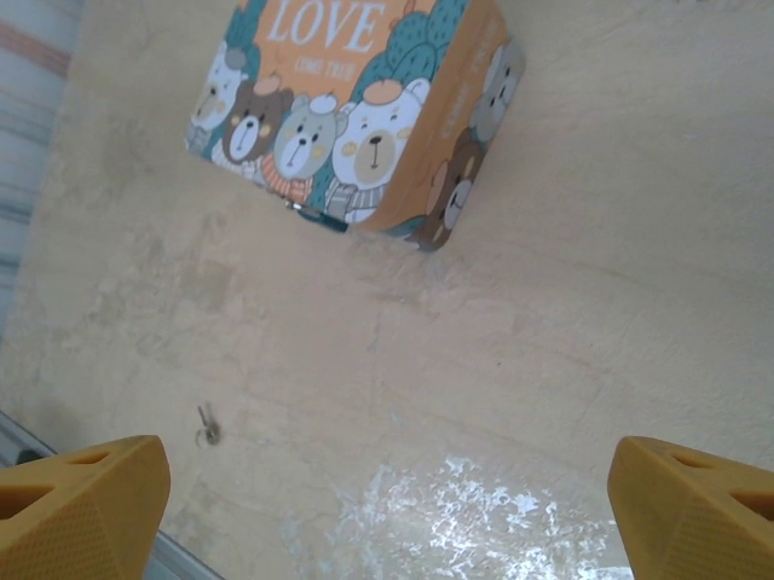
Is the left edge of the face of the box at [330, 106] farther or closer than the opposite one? Farther
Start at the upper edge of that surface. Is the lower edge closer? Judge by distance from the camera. Yep
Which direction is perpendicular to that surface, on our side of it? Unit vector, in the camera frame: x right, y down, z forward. (-0.55, -0.16, -0.82)
